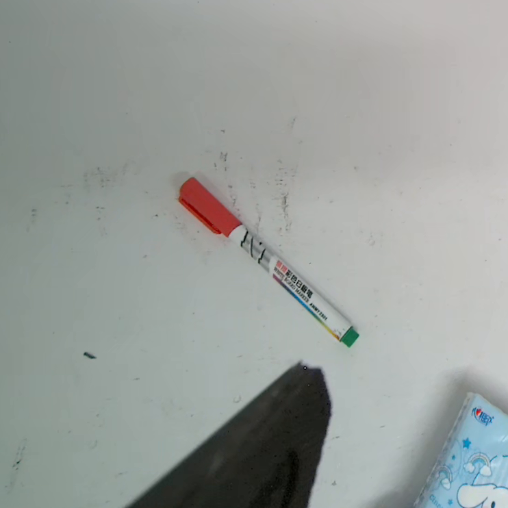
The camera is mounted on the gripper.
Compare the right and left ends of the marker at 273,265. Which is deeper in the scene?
the left end
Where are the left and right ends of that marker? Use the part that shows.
181,184 and 356,339
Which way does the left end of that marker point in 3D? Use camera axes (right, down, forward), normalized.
x=-0.69, y=-0.67, z=0.26
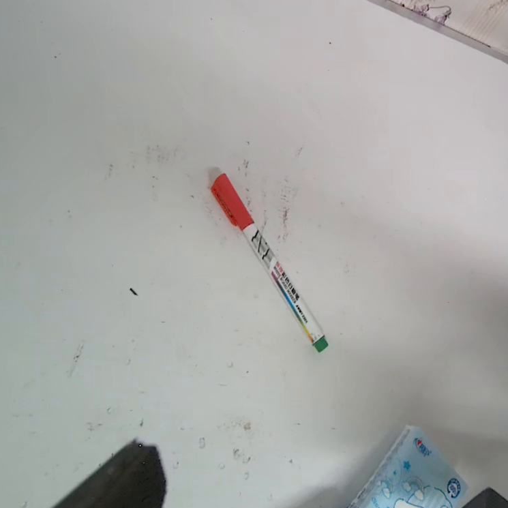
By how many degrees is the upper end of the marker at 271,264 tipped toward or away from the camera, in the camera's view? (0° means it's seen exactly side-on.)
away from the camera by 8 degrees
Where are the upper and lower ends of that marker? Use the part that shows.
216,177 and 325,349
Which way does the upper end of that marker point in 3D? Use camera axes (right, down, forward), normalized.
x=-0.54, y=-0.82, z=0.18
